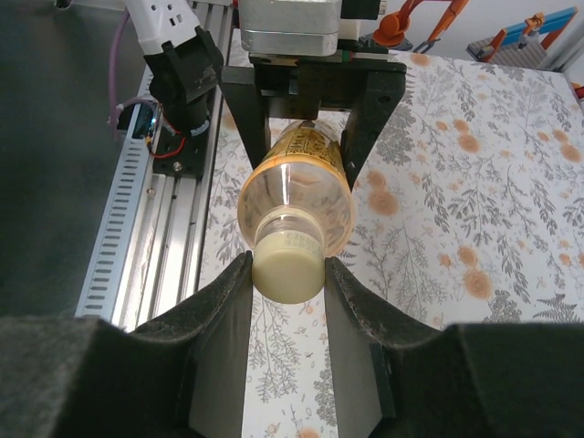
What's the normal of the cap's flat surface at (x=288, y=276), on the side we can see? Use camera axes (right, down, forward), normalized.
(0.01, 0.48, -0.88)
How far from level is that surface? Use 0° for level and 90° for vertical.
57°
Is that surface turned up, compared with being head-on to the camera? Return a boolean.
false
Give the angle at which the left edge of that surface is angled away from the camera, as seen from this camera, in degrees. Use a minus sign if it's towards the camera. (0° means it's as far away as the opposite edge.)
0
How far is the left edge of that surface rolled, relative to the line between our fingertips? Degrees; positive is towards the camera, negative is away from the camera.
1
